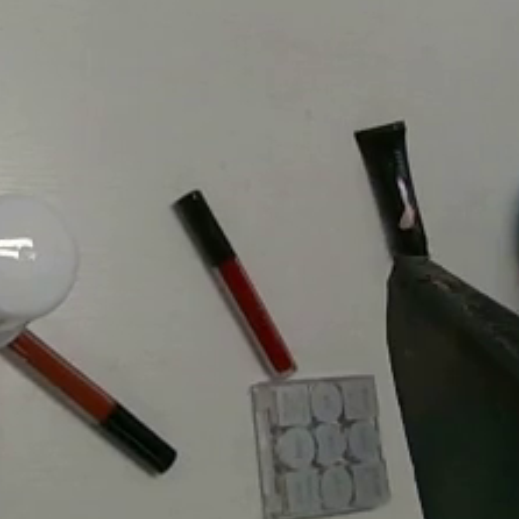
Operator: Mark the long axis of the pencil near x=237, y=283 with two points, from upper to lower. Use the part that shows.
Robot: x=186, y=194 and x=290, y=374
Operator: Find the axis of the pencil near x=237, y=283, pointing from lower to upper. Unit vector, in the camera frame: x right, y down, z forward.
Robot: [-0.49, -0.86, -0.14]
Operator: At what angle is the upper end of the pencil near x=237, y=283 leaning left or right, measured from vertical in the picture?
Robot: left by 30 degrees
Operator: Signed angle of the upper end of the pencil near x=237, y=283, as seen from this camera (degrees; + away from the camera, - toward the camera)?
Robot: -9
